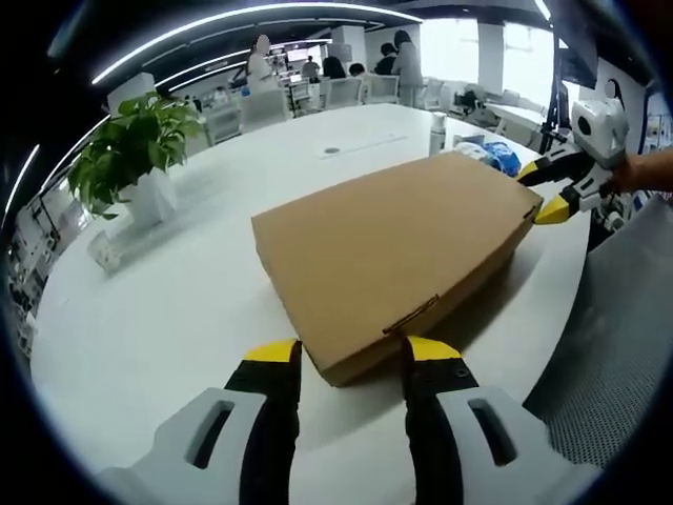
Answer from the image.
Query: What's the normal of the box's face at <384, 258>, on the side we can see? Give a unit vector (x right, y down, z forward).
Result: x=-0.11, y=-0.67, z=-0.74
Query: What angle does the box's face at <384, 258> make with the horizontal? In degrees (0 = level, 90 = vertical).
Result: 2°.
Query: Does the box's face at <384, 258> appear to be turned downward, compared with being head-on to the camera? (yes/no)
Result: No.
